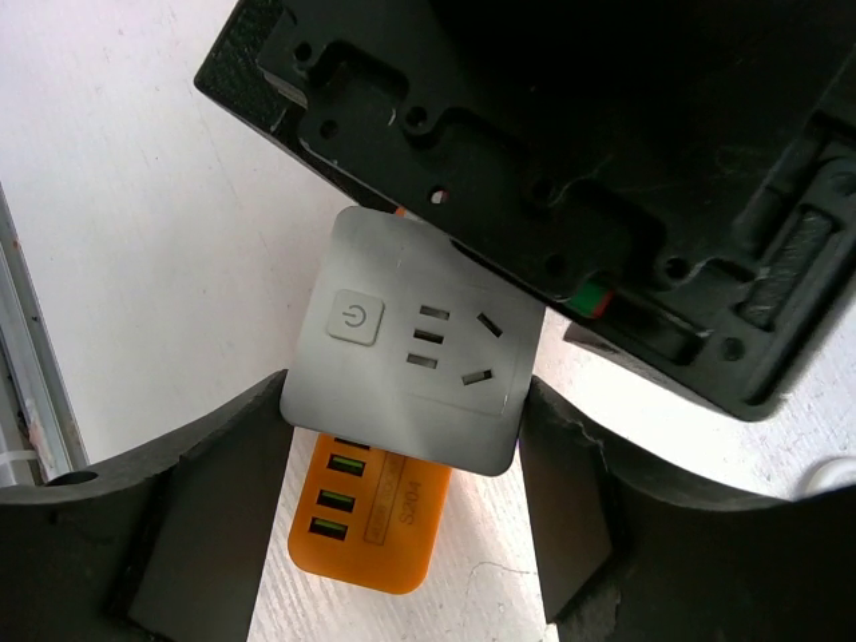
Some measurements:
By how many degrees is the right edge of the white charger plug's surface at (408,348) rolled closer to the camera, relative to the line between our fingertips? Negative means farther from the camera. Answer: -1
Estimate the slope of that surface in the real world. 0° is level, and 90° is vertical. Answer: 3°
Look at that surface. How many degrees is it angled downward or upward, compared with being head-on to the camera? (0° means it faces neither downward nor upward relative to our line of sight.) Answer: Up by 8°
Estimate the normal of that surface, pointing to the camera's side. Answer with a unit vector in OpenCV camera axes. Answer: [0.03, -0.20, -0.98]
